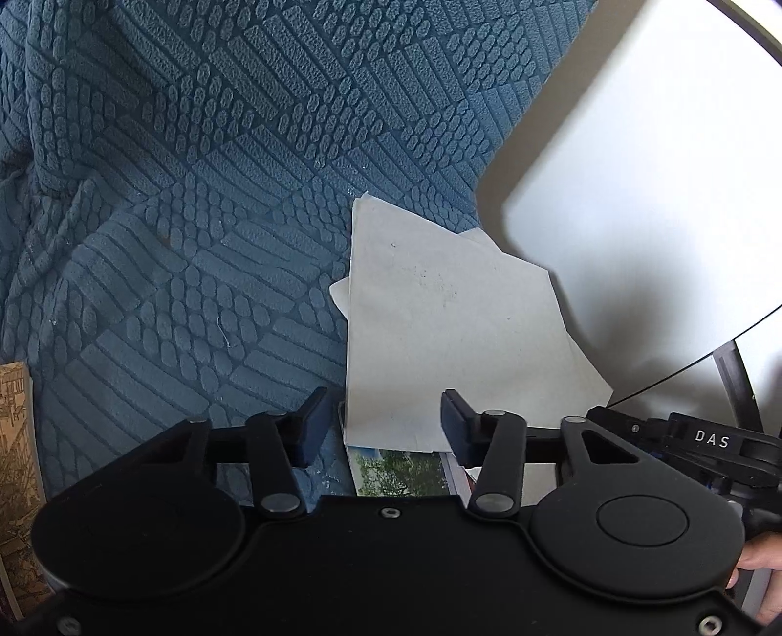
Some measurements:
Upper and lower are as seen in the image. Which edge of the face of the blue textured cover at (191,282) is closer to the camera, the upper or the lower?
lower
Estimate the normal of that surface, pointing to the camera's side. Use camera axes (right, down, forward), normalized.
(0.43, -0.45, -0.78)
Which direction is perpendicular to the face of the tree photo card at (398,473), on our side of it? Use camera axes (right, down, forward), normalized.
(0.40, -0.49, -0.78)
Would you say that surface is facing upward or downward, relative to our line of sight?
up
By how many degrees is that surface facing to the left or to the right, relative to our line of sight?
right by 25°
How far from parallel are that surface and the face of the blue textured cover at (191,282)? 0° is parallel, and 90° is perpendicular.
3°
